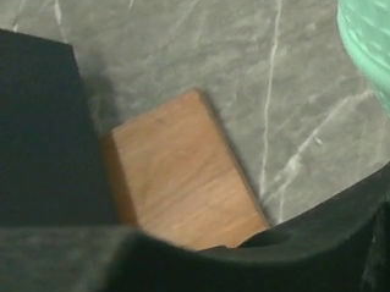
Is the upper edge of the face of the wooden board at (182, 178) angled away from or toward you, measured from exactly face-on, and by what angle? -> away from me by 13 degrees
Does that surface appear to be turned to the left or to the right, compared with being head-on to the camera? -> to the left
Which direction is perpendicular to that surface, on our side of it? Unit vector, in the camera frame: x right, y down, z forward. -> [-0.42, -0.25, -0.87]
